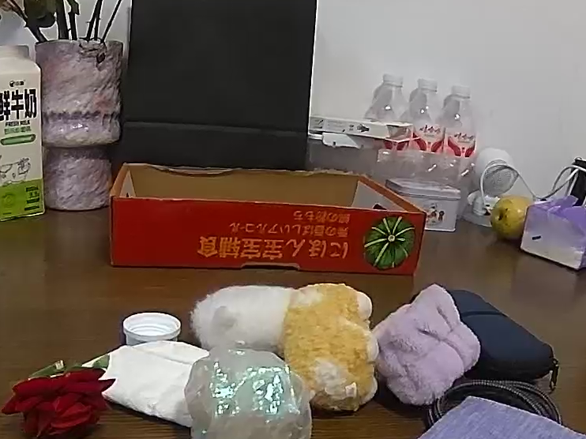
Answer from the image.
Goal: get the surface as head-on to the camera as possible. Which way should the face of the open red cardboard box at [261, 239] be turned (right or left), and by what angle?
Turn it left by 9 degrees.

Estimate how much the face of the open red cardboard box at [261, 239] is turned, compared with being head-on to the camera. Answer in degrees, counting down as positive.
19

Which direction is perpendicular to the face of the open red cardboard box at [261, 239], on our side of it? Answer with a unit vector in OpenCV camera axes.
x=0.20, y=0.29, z=-0.94

